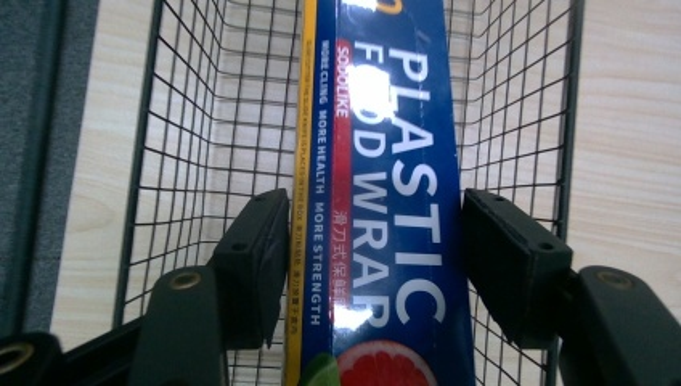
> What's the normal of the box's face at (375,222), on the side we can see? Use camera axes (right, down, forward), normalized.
(0.24, -0.26, -0.93)
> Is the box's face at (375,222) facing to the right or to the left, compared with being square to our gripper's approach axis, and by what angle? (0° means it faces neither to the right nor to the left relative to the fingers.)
17 deg right
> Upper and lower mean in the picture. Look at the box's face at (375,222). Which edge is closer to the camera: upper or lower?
lower
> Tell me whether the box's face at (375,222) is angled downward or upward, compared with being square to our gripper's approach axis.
up
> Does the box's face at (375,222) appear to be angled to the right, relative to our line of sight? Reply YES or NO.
YES
